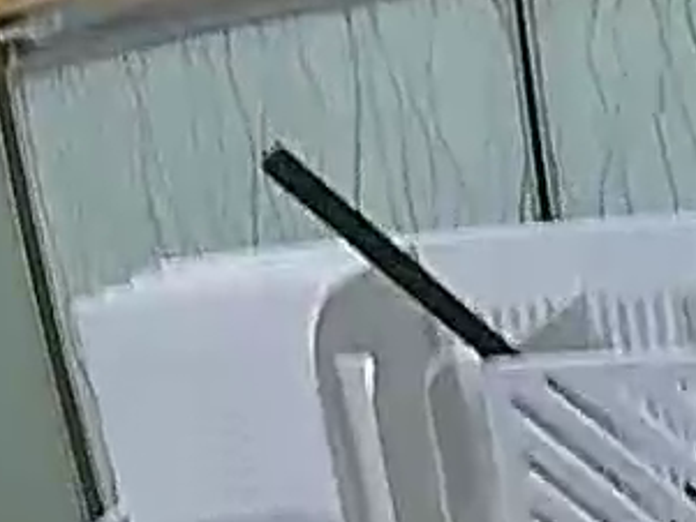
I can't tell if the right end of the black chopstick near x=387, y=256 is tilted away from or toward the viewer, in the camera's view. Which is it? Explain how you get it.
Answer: Ends: right x=509, y=360; left x=265, y=154
Axis, left to right (right, down, forward): (0.74, 0.62, 0.25)
Result: away
